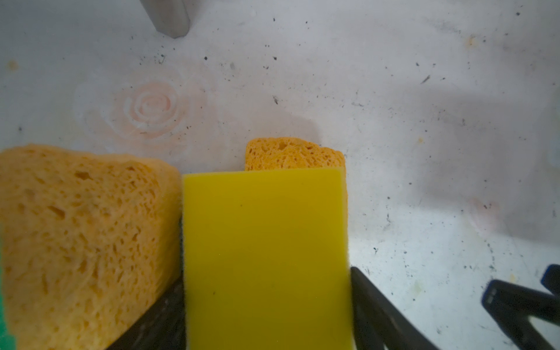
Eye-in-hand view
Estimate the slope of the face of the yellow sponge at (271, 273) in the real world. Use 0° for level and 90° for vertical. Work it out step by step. Normal (right, down, forward): (0.12, -0.02, -0.99)
Up: (0.18, -0.02, -0.98)
Result: 3°
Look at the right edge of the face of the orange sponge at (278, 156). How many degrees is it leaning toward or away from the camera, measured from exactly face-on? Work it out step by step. Normal (right, down, forward): (0.11, -0.11, -0.99)
Result: away by 6°
